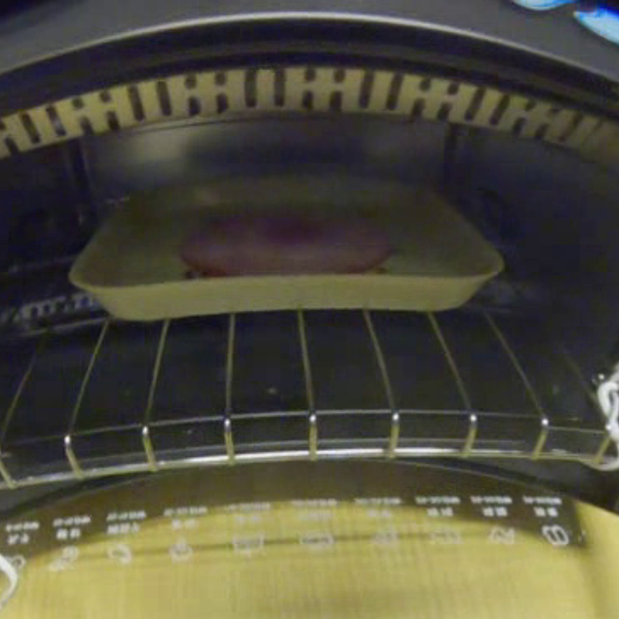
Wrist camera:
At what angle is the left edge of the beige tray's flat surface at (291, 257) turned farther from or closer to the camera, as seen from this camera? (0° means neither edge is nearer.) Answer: 3 deg farther
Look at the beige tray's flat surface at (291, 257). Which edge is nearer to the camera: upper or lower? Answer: lower
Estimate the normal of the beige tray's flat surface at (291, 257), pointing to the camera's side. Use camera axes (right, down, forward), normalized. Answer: x=-0.01, y=-0.76, z=-0.65
